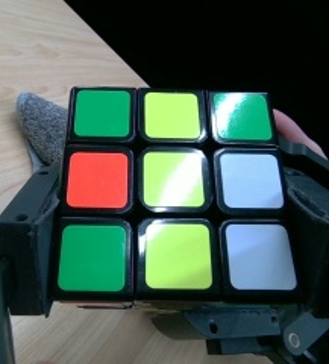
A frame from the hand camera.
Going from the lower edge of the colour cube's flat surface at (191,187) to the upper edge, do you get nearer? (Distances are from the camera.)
No.

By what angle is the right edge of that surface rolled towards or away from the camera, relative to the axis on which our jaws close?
2° towards.

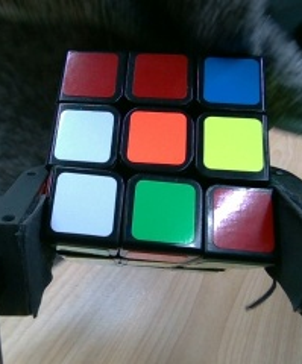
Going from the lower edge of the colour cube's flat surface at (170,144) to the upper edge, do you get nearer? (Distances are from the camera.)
No.

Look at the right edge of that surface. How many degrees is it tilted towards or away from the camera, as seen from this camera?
4° away.

